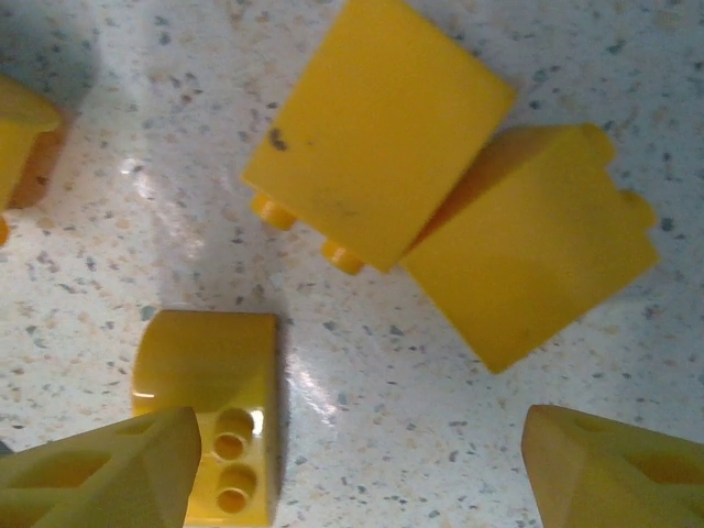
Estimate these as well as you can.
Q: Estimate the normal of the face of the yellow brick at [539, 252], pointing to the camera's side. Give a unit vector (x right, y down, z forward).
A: (-0.01, 0.27, -0.96)
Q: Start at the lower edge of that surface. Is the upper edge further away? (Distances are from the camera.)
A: no
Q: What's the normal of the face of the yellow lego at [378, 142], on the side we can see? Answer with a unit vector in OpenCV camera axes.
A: (-0.01, 0.27, -0.96)
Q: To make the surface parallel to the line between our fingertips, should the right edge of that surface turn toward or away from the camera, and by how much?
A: 0°
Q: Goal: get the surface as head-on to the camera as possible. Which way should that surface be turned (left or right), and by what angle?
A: turn it 3° left
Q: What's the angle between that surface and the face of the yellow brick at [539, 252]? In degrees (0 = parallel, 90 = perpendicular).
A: 0°
